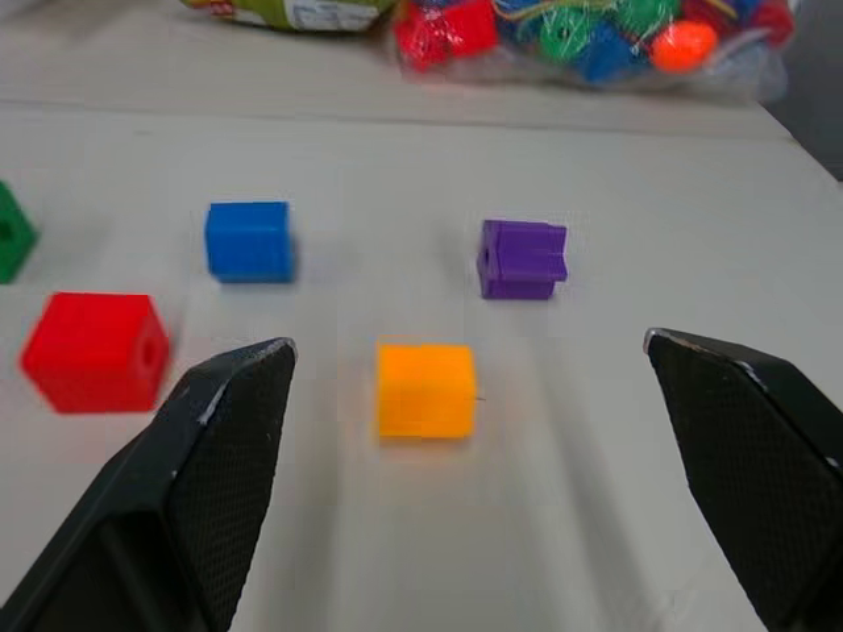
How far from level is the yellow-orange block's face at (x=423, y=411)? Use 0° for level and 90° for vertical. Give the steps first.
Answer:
Normal (right, down, forward): x=0.05, y=0.58, z=-0.81
Up: x=0.10, y=-0.69, z=-0.71
Result: 80 deg.
